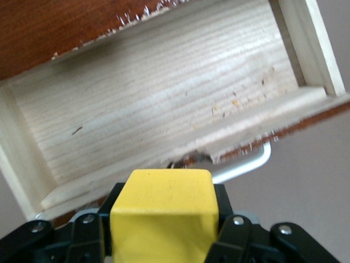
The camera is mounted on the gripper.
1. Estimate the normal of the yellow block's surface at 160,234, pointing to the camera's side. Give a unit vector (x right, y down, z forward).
(-0.05, 0.23, -0.97)
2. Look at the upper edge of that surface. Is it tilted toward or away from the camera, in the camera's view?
Toward.
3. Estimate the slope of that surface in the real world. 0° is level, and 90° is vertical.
3°.
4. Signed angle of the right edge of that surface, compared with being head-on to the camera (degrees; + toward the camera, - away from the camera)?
6
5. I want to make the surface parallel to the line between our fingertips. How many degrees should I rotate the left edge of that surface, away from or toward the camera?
0°.
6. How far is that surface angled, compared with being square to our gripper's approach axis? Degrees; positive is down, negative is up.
1
